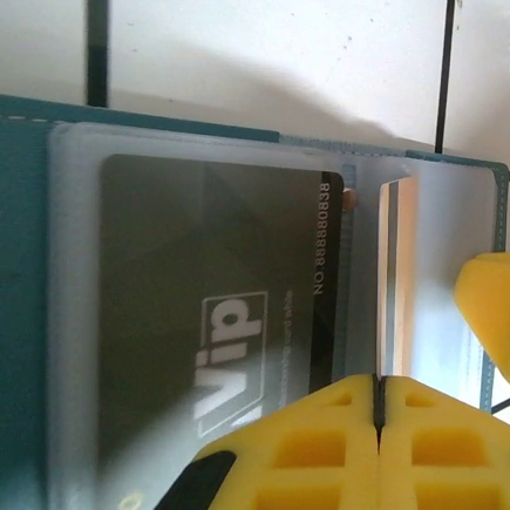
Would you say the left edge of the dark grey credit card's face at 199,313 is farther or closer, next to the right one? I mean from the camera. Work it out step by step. Normal (right, down, forward): (0.47, 0.17, -0.87)
Result: closer
